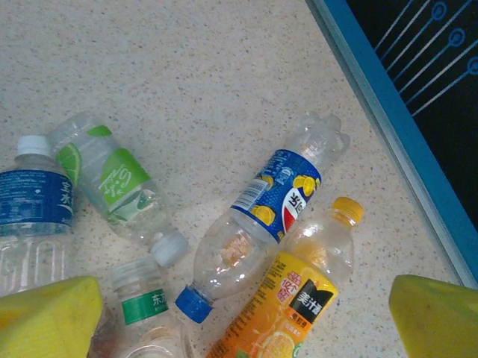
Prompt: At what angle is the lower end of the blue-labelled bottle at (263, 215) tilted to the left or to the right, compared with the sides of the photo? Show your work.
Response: Ends: lower (185, 313); upper (338, 118)
Result: To the left by 38°

